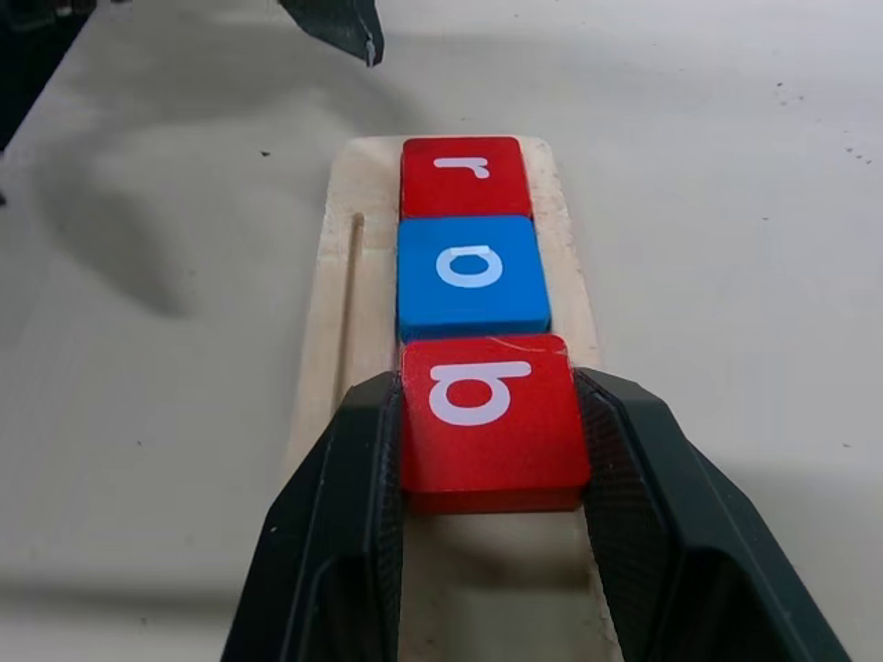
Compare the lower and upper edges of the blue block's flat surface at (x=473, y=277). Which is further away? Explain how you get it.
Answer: Normal (right, down, forward): (0.01, -0.56, -0.83)
Result: the upper edge
